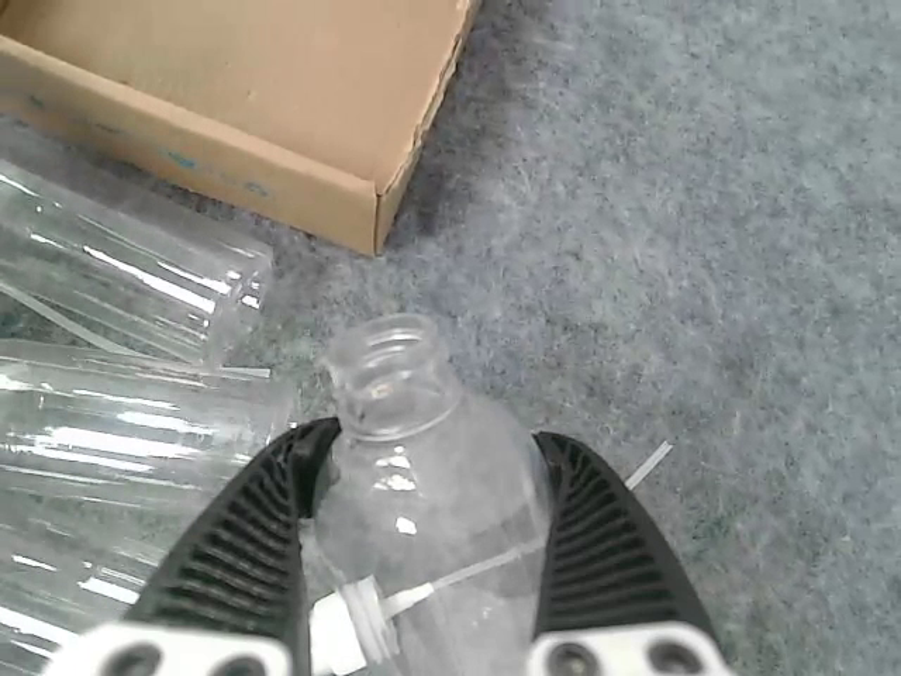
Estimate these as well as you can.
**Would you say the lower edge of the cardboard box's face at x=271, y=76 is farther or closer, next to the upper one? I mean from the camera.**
Closer

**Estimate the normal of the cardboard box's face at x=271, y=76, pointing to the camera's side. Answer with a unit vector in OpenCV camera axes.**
(0.07, -0.19, -0.98)

